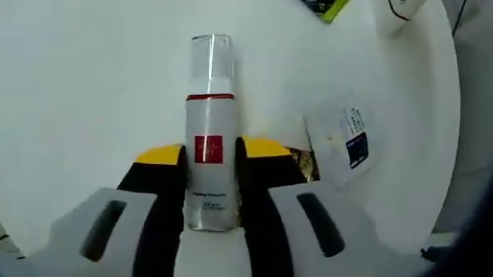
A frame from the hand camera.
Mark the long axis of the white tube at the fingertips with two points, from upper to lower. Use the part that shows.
<211, 34> and <209, 230>
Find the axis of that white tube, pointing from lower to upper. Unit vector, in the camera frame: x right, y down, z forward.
x=-0.03, y=-1.00, z=0.00
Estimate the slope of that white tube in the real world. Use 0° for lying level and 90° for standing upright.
1°
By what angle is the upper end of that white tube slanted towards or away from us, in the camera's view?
Away by 2°
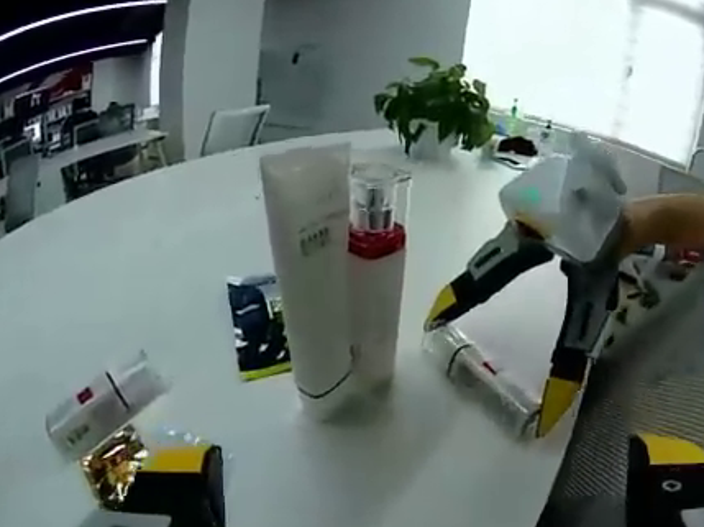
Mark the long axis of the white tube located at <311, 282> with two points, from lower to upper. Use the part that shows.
<330, 416> and <304, 146>
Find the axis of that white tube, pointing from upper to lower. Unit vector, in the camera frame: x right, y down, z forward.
x=0.02, y=0.89, z=0.46
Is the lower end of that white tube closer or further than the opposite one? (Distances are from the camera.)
Further
